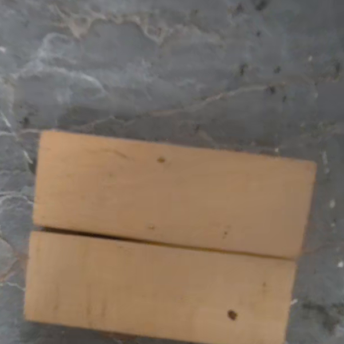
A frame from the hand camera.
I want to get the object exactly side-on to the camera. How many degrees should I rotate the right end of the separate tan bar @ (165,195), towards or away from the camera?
turn it towards the camera by 6°

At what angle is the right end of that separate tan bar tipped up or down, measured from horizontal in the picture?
down by 7°

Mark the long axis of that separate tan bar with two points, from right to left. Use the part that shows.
(309,213) and (36,179)

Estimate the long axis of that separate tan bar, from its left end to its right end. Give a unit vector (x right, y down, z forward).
[0.99, 0.13, 0.11]

